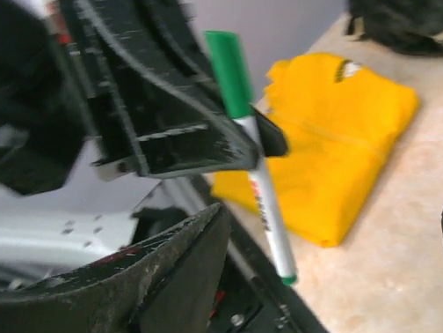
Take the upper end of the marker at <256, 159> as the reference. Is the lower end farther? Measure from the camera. Yes.
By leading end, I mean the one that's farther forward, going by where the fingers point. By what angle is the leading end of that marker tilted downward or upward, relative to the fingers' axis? 59° up.
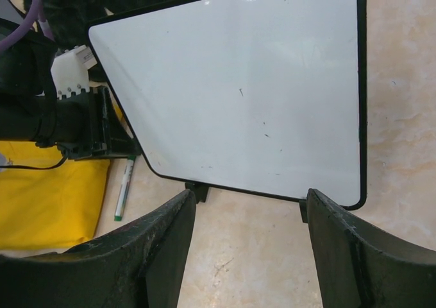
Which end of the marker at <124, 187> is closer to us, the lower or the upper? Lower.
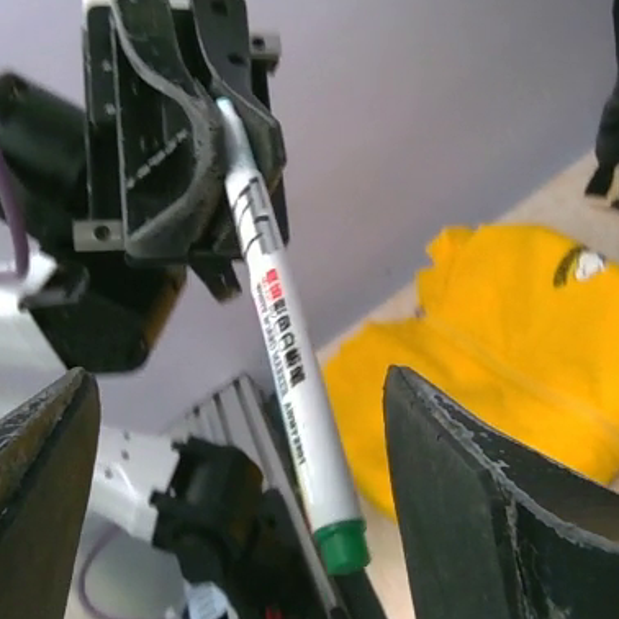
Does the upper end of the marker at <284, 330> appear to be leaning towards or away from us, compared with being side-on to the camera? Away.
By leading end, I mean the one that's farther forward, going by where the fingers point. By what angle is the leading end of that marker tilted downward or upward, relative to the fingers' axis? 6° up.
